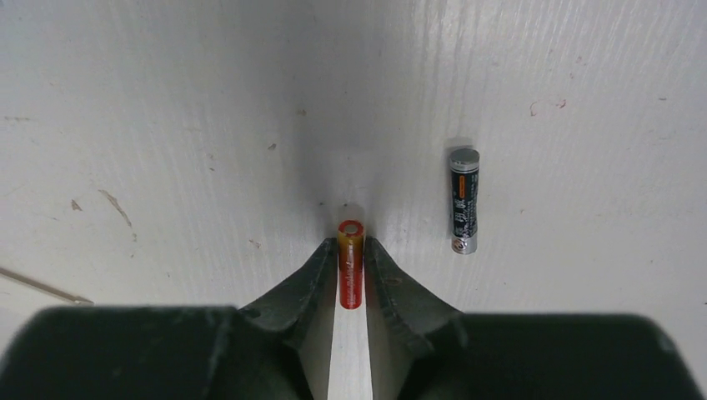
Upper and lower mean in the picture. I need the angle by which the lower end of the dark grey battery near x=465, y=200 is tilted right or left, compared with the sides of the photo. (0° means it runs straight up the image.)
Right by 1°
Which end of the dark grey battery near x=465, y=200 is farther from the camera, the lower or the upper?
The lower end
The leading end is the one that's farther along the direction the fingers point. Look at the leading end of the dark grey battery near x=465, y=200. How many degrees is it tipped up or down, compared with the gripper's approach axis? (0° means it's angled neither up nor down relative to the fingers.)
Up by 74°
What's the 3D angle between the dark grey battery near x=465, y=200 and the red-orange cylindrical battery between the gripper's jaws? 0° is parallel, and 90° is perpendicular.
12°
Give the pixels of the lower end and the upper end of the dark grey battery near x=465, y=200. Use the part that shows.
x=466, y=253 and x=464, y=147
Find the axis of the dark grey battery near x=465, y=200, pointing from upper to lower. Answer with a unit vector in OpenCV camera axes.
(0.19, 0.82, 0.55)
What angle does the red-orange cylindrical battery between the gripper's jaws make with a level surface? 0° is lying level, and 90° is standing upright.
6°
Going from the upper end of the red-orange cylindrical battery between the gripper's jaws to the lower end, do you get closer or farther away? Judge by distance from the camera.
Farther away
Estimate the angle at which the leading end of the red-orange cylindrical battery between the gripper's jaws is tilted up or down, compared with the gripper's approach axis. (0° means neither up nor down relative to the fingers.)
Up by 69°
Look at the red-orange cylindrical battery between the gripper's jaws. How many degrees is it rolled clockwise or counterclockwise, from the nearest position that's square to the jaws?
Clockwise by 1°
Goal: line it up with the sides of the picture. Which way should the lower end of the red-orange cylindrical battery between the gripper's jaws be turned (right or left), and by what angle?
0°
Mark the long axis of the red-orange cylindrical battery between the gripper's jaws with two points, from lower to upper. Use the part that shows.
x=351, y=308 and x=351, y=220
